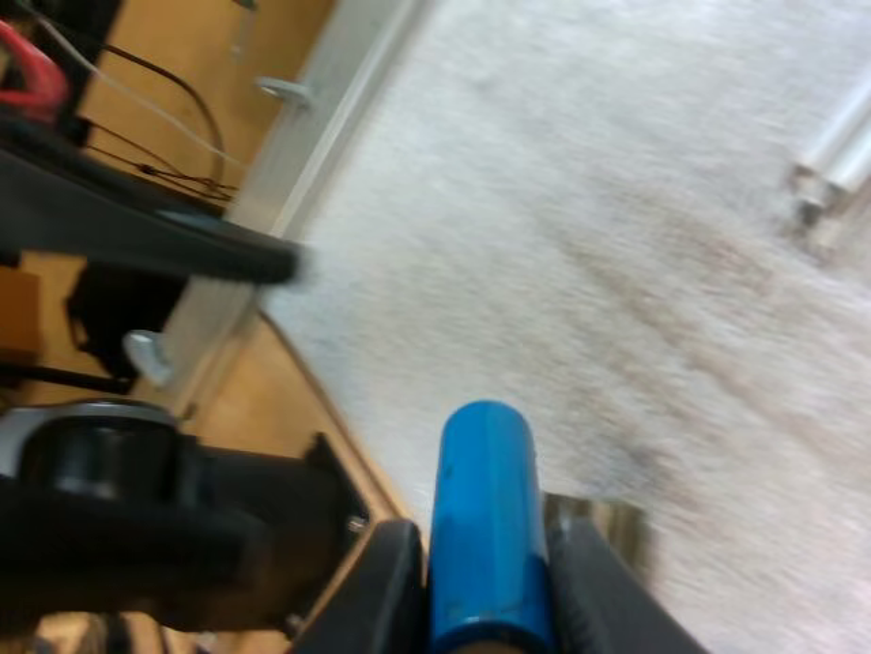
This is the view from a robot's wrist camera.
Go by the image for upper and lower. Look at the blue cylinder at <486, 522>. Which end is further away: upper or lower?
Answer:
Upper
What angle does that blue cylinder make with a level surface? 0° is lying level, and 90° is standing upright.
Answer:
34°
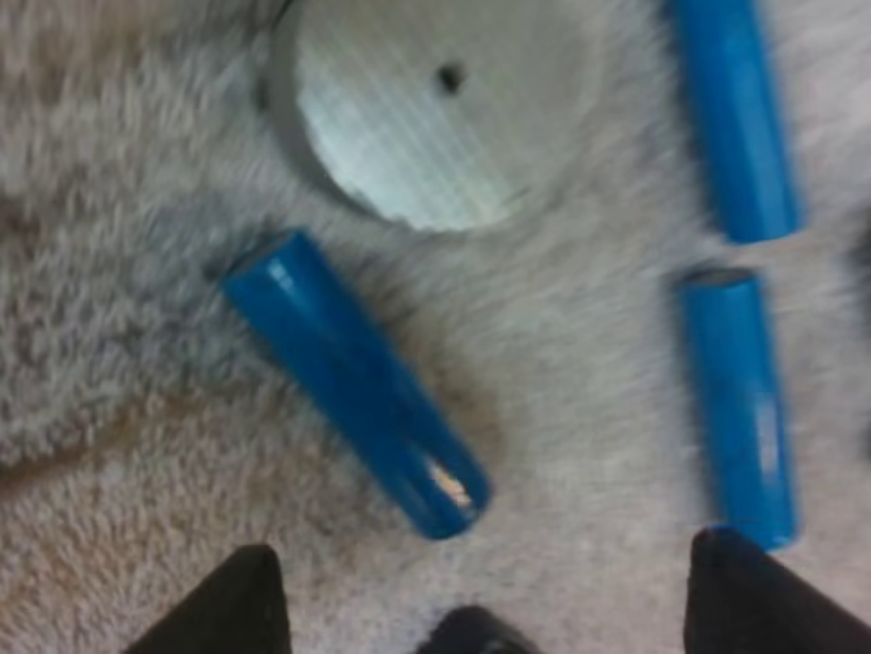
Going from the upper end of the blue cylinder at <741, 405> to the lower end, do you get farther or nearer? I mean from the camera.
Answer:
Farther
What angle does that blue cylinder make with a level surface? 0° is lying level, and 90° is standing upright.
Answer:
2°
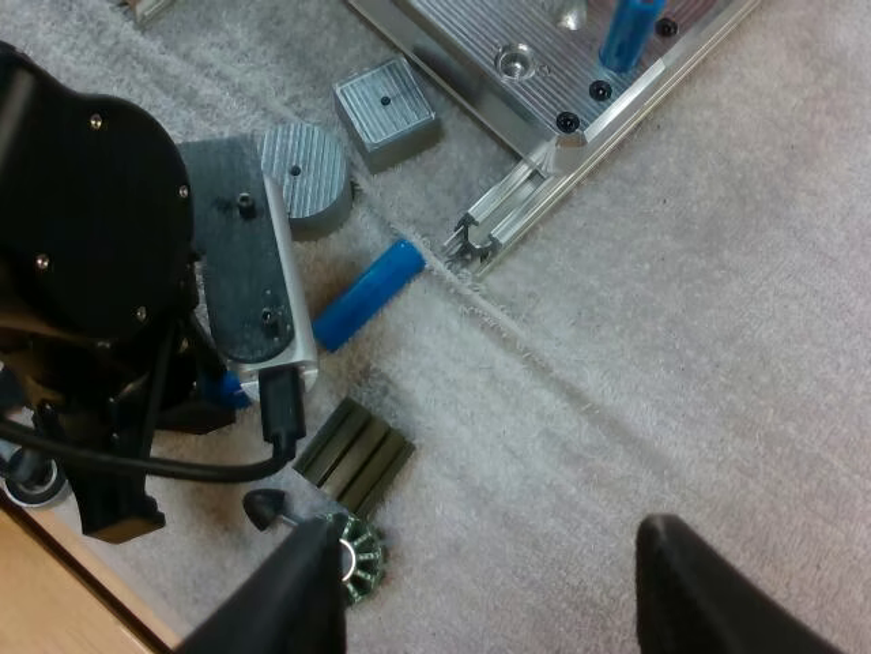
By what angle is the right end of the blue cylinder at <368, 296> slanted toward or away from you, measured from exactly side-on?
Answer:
Away by 10°
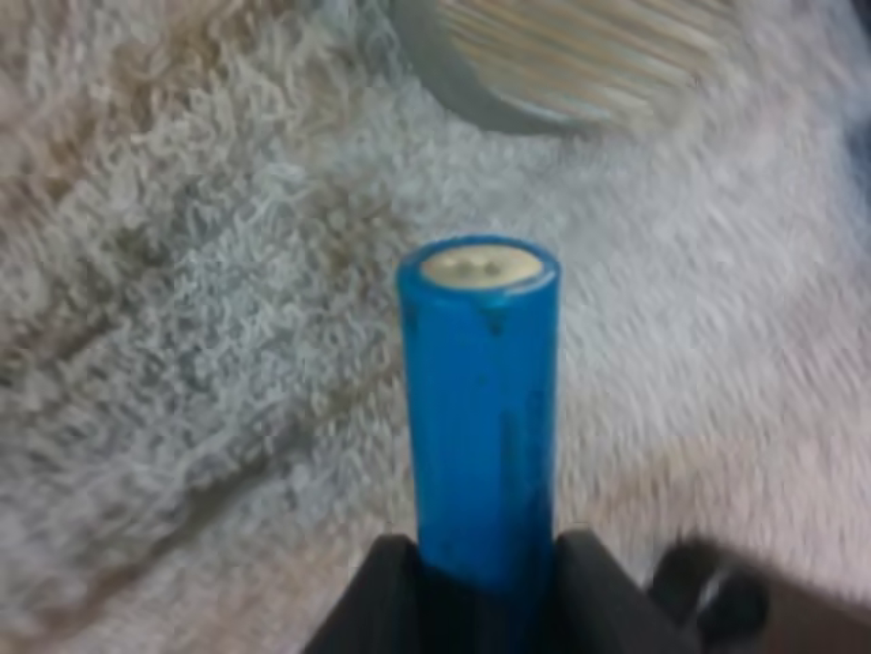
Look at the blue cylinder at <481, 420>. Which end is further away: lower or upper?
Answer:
Lower
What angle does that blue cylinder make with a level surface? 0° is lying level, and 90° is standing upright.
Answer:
13°
